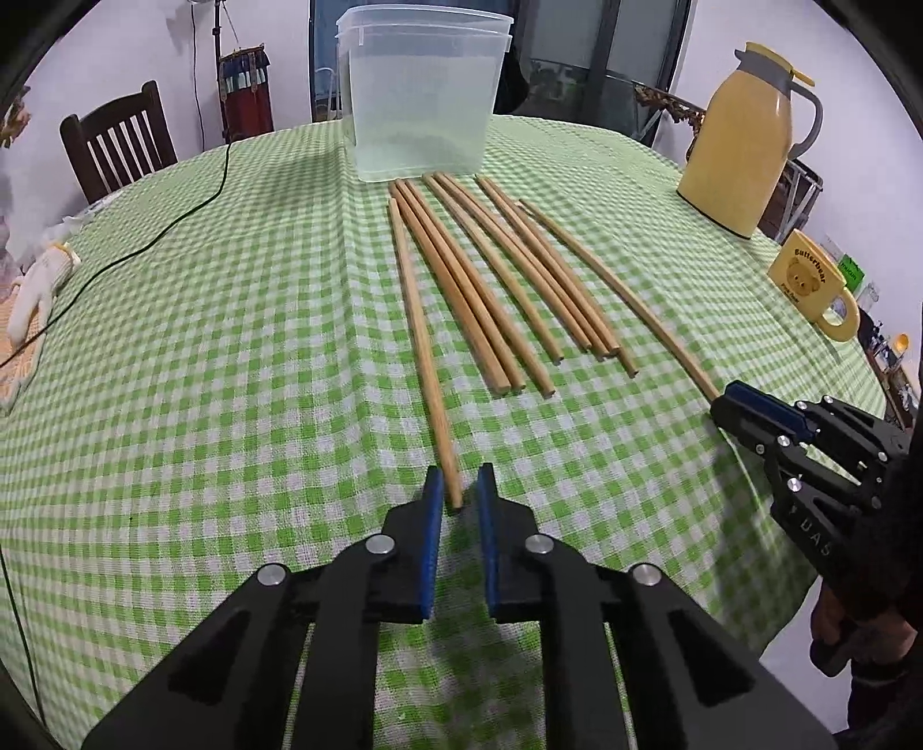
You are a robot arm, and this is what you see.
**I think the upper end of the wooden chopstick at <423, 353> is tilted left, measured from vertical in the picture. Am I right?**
yes

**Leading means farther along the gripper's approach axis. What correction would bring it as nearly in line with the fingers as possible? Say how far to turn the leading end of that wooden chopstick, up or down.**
turn it 41 deg down

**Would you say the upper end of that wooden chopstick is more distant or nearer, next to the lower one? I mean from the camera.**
more distant

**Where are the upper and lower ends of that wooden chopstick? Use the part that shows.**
<392, 198> and <458, 508>

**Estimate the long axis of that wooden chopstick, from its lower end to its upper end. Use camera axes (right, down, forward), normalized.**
(-0.23, -0.79, 0.57)

